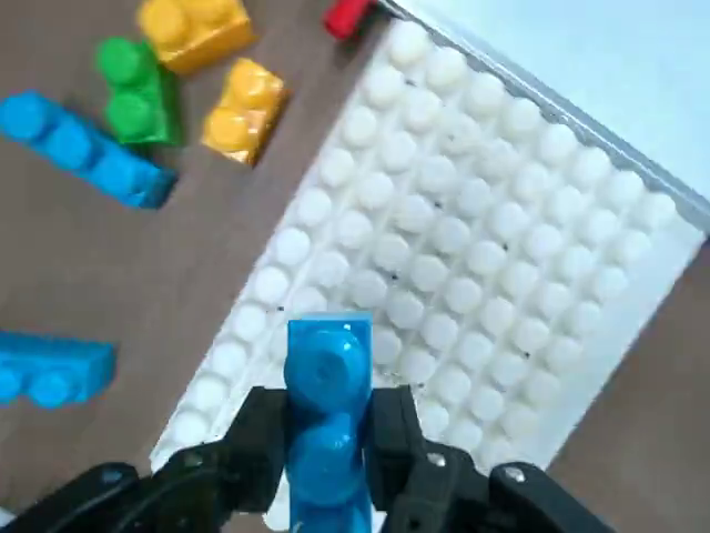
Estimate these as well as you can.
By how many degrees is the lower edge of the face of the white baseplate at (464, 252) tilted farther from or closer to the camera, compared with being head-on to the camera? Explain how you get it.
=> Normal (right, down, forward): [0.06, 0.16, -0.99]
Result: 8 deg farther
